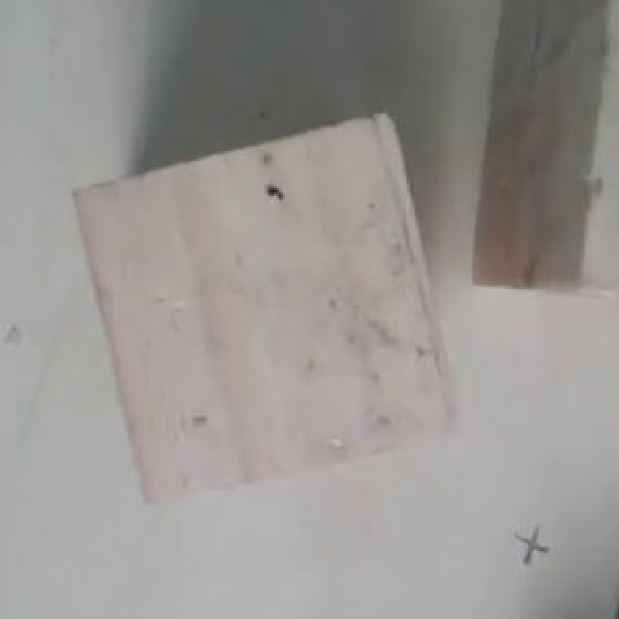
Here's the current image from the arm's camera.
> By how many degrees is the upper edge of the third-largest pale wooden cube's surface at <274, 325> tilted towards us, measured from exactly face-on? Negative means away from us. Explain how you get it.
Normal (right, down, forward): x=0.02, y=0.07, z=-1.00
Result: 5
